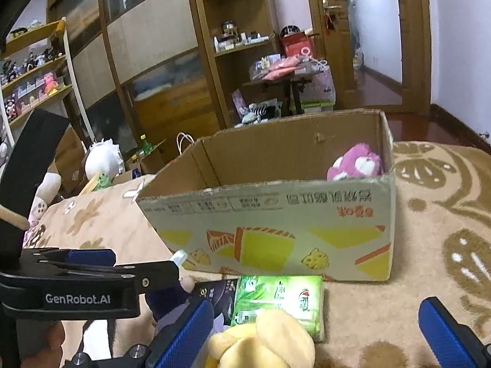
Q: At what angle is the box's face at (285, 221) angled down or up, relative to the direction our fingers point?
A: Down by 31°
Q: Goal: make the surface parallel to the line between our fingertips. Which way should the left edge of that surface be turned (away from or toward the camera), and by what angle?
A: Turn it toward the camera by 9°
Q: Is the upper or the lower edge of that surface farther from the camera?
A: The lower edge
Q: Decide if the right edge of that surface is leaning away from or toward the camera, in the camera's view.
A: Toward the camera
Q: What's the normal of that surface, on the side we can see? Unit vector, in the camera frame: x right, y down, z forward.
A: [-0.37, 0.57, -0.73]
